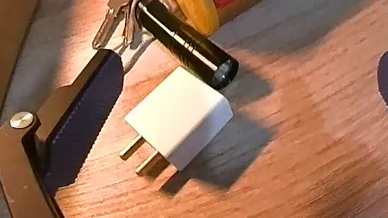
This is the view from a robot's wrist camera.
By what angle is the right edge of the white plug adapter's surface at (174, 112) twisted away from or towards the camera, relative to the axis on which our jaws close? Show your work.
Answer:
Normal (right, down, forward): [-0.22, -0.47, -0.86]
Line between the fingertips: [0.99, 0.04, -0.16]
Result: Towards by 6°.
